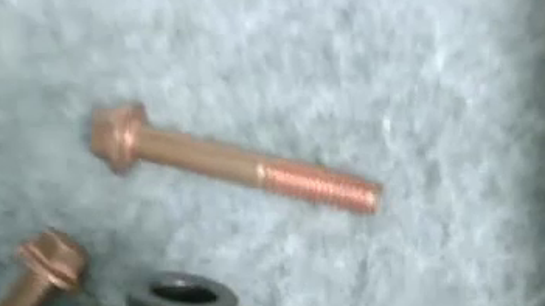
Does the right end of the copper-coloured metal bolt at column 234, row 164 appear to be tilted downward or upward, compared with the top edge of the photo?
down
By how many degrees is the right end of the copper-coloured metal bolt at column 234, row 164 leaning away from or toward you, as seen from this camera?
12° toward
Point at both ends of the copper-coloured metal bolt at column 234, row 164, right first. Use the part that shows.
column 379, row 200 and column 90, row 127
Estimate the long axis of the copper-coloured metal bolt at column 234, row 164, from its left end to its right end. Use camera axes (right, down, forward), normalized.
x=0.96, y=0.24, z=-0.15
